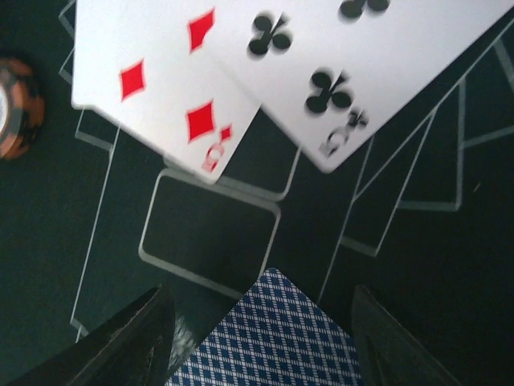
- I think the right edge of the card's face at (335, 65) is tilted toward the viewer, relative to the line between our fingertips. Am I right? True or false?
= True
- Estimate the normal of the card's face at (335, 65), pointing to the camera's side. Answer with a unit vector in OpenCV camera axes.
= x=-0.23, y=0.03, z=-0.97
